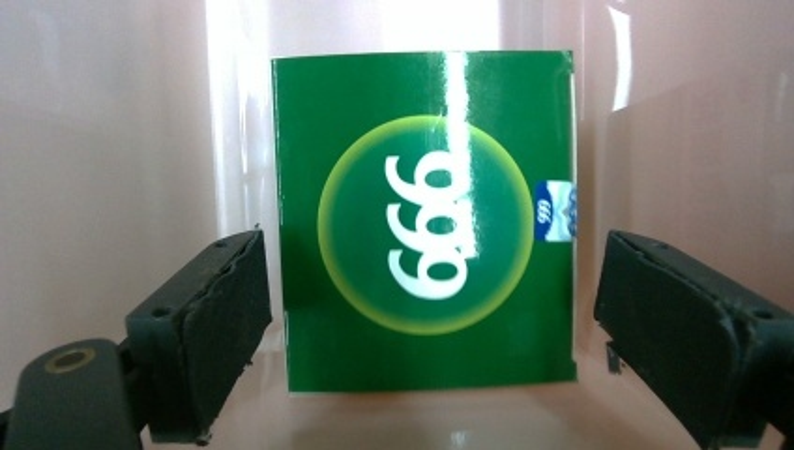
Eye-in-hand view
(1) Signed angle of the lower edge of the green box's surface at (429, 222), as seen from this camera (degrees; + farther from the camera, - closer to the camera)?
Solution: 4
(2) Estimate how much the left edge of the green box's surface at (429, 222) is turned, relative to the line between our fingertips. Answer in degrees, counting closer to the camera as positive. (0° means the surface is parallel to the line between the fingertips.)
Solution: 0
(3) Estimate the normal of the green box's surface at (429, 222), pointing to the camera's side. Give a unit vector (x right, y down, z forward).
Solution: x=0.00, y=0.07, z=-1.00
